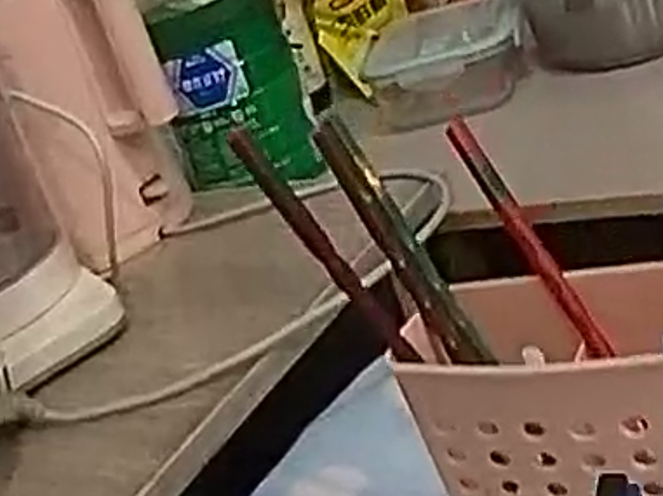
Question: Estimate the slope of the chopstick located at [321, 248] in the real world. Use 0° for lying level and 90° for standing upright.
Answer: 71°.

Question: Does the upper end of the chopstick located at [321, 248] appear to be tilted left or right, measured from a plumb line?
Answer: Left.

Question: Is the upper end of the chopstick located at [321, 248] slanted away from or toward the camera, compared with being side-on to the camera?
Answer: Toward the camera.

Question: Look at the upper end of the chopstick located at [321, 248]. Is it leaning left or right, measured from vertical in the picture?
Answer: Left.

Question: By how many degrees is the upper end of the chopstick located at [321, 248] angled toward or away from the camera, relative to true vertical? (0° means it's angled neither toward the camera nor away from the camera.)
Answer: 9° away from the camera.

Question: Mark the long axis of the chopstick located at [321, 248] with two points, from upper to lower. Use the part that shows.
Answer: [230, 129] and [416, 364]

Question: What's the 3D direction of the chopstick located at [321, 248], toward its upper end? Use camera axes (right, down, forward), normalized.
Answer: (-0.62, -0.76, -0.20)

